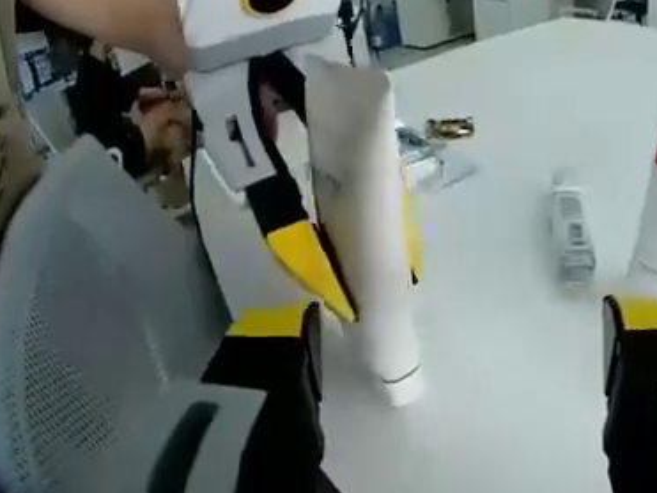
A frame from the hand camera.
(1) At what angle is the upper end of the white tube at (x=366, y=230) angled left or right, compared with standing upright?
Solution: Right by 7°
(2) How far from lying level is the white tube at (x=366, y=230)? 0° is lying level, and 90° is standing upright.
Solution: 80°
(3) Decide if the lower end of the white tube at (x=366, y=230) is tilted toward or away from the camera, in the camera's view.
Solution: Away from the camera
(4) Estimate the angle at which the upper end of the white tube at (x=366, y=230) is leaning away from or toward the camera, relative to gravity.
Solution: Away from the camera by 7°
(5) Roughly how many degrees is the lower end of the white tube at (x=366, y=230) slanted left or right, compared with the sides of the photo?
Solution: Right by 11°
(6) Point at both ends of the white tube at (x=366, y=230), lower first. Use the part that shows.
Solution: (x=407, y=403) and (x=342, y=53)
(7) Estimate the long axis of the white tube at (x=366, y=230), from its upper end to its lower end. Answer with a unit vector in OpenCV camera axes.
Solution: (0.19, 0.83, 0.53)
